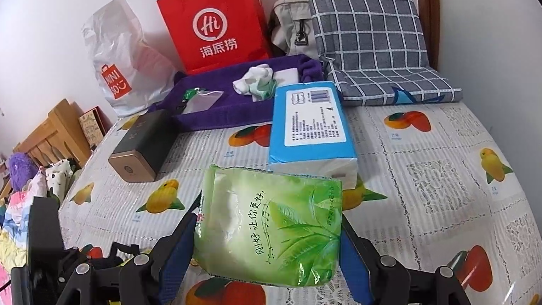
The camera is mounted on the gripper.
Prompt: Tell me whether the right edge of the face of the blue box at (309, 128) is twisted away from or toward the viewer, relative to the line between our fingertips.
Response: toward

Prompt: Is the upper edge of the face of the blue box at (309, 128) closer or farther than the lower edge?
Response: farther

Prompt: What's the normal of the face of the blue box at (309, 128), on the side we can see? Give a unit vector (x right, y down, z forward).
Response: x=-0.20, y=-0.69, z=-0.70

